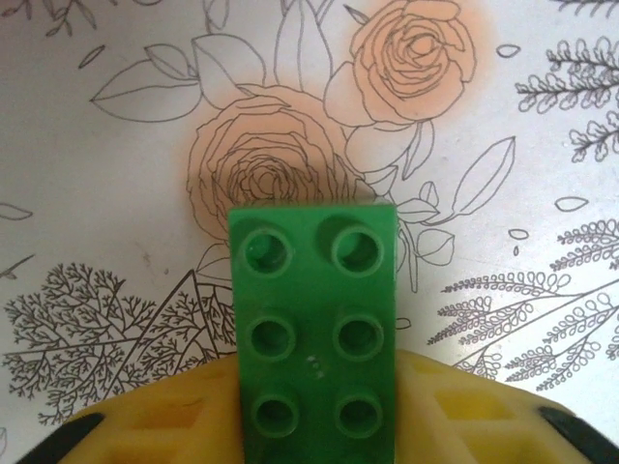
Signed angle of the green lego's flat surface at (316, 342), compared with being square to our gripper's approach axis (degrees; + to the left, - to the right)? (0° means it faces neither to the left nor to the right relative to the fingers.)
2

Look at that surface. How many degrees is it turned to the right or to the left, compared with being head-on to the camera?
left by 2°

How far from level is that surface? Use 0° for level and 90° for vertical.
1°

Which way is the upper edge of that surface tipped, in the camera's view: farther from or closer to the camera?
closer

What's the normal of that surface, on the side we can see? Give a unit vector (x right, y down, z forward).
[-0.05, 0.15, -0.99]

